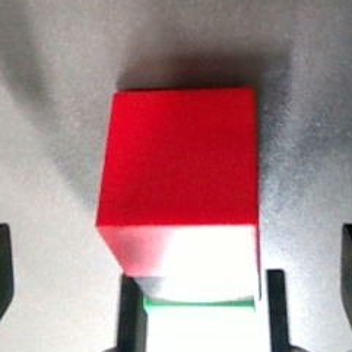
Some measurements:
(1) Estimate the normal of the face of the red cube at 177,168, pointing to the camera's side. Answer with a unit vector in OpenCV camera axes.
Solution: (-0.11, -0.47, -0.88)
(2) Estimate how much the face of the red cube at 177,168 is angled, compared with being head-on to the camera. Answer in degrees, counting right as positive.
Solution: -7
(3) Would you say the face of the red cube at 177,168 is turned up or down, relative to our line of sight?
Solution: Up.
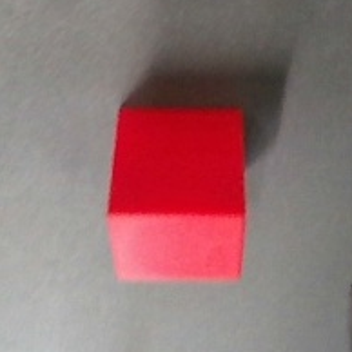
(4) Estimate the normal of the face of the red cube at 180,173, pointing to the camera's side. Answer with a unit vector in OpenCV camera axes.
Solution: (-0.02, -0.61, -0.79)
